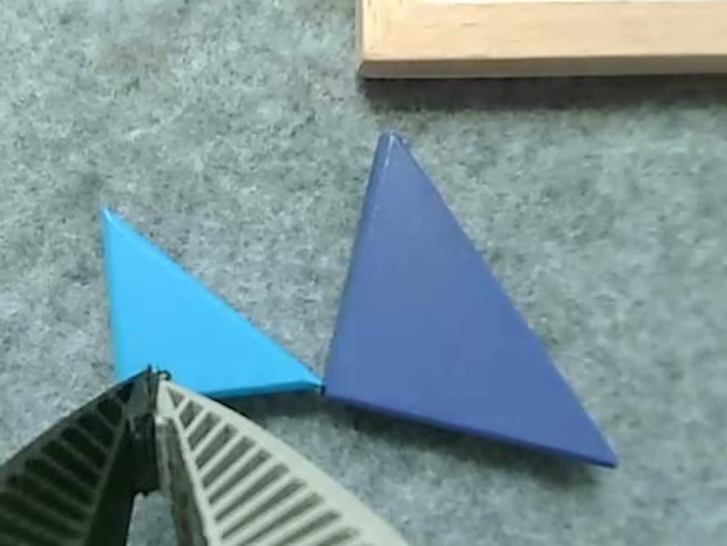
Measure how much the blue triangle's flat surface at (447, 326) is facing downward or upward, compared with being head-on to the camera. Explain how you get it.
Normal (right, down, forward): (0.13, -0.09, -0.99)
Result: upward by 1°
